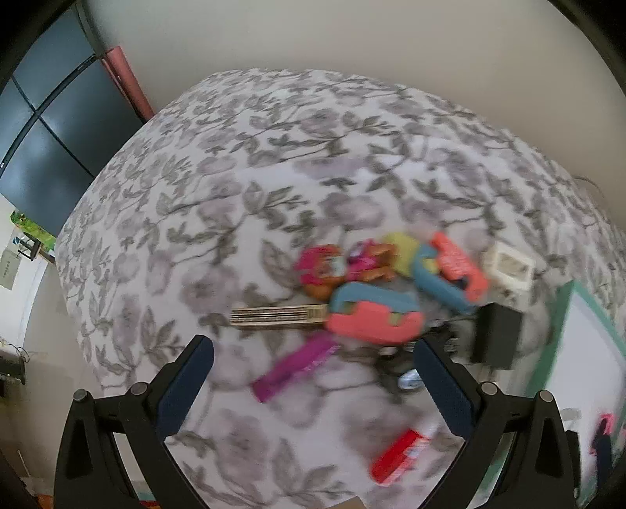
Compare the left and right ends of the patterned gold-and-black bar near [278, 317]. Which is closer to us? right
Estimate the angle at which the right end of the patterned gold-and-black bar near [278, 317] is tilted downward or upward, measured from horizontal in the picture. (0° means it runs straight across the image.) 2° up
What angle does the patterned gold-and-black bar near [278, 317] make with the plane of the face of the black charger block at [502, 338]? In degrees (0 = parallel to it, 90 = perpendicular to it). 2°
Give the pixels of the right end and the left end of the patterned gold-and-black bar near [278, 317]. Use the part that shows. [327, 314] and [230, 318]
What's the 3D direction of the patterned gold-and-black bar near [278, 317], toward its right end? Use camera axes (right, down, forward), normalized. (0.99, -0.08, -0.10)
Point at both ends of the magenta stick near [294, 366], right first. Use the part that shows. [333, 335] and [253, 394]
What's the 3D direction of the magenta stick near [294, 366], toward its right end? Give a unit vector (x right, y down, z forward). (0.78, -0.59, 0.18)
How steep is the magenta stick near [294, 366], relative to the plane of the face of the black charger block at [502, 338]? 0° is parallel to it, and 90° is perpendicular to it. 5°
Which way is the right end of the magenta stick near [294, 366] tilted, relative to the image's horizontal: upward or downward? up
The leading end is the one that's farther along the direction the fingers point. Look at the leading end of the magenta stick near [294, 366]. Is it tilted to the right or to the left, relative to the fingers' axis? right
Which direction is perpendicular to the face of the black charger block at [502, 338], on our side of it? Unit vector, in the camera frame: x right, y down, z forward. (-0.16, -0.34, -0.93)
